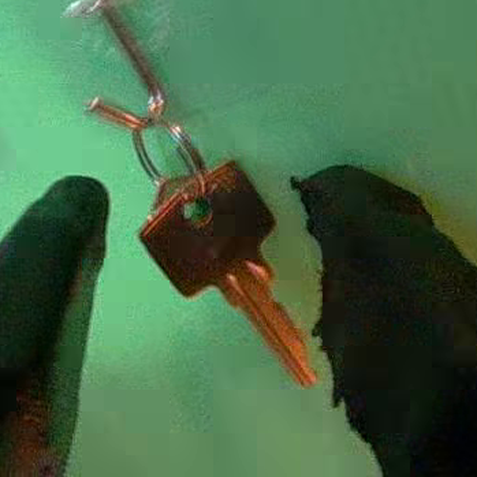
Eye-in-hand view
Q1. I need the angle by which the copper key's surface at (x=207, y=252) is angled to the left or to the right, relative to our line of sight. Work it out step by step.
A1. Normal (right, down, forward): [0.05, 0.39, -0.92]
Result: 0°

